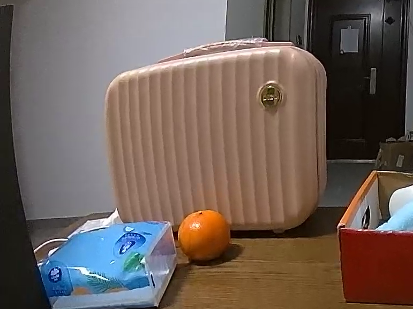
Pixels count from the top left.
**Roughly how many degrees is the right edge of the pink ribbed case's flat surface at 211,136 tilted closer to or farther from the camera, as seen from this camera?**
closer to the camera by 24°

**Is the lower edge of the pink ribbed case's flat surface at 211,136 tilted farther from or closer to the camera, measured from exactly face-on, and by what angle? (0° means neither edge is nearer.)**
farther from the camera by 8°

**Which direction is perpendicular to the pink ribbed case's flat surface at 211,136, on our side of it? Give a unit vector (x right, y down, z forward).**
(-0.41, 0.17, -0.90)

